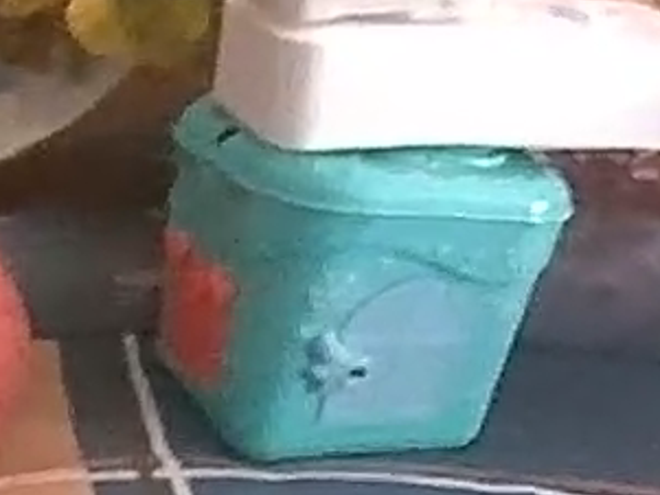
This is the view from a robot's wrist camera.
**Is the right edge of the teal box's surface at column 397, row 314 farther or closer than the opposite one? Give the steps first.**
Normal (right, down, forward): (0.39, 0.42, -0.82)
Result: Farther

